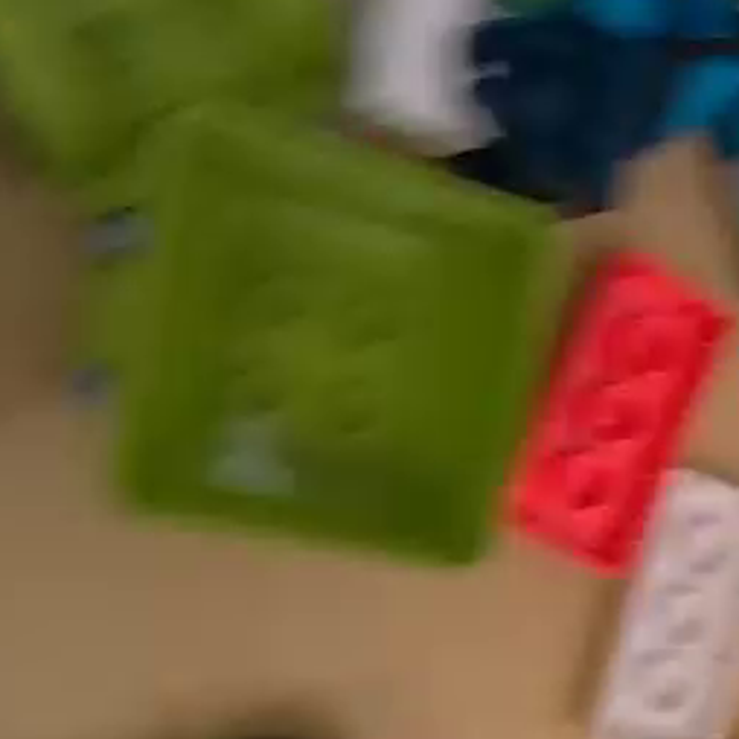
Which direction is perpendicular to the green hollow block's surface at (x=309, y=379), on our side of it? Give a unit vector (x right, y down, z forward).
x=0.21, y=-0.02, z=-0.98

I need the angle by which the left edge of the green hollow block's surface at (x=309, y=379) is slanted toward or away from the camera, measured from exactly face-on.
9° toward.

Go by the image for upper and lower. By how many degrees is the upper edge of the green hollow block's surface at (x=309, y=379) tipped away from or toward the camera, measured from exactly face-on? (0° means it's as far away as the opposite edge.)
1° away.

